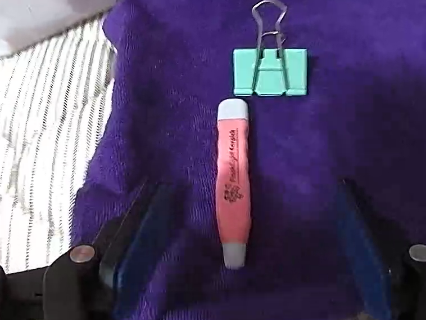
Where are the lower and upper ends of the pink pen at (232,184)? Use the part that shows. (234,269) and (231,98)
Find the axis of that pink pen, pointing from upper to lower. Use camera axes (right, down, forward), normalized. [-0.02, 0.92, -0.40]
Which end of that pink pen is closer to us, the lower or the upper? lower
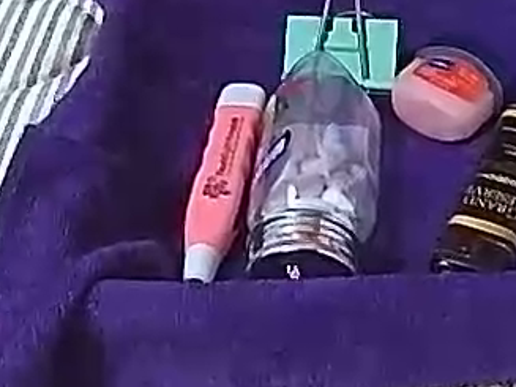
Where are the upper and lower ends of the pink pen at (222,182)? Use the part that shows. (247,83) and (198,283)
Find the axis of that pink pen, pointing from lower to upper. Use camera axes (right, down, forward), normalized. [0.15, -0.71, 0.69]
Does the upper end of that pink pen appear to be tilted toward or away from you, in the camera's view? away
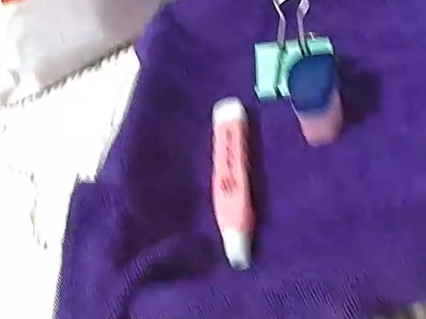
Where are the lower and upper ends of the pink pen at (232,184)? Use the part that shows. (240,269) and (229,99)
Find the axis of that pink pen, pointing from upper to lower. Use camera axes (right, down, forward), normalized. [0.02, 0.76, -0.65]
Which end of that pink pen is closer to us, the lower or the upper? lower
